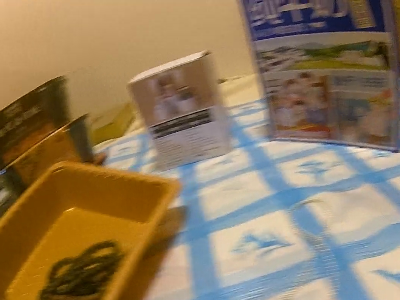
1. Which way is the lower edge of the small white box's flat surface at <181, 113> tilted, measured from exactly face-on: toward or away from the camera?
Away from the camera
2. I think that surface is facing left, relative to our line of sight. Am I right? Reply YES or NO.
YES
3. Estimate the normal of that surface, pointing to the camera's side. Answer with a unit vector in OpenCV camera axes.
[-0.13, 0.37, -0.92]
